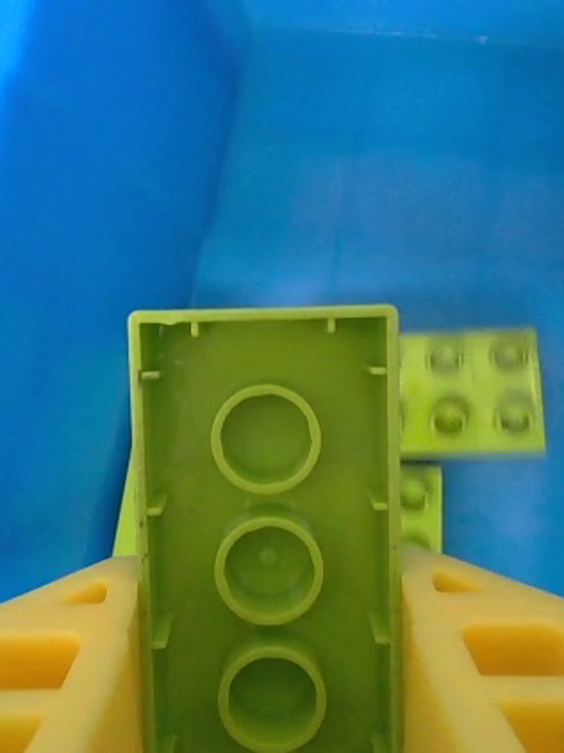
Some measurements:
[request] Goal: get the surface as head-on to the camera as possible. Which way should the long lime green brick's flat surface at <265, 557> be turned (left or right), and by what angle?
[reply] Turn it 2° right
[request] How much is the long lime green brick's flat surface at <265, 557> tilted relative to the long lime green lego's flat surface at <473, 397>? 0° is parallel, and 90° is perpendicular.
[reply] 12°
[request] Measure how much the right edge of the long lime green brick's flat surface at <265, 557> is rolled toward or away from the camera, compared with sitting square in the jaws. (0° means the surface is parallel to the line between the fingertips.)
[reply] 2° toward the camera
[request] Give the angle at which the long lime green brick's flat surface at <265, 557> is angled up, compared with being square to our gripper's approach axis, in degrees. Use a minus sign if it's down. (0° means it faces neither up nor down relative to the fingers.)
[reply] 26
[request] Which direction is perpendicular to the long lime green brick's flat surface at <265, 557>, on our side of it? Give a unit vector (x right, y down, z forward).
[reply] x=-0.02, y=0.05, z=-1.00
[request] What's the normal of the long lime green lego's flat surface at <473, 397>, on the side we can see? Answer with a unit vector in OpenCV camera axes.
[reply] x=-0.19, y=-0.07, z=-0.98
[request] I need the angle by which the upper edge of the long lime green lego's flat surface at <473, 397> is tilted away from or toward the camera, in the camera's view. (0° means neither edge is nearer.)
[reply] 3° away from the camera
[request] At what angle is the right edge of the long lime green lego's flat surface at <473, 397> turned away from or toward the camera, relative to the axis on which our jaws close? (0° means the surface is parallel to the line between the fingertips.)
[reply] 12° toward the camera
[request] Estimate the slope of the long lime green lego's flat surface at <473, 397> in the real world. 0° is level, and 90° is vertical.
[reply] 0°
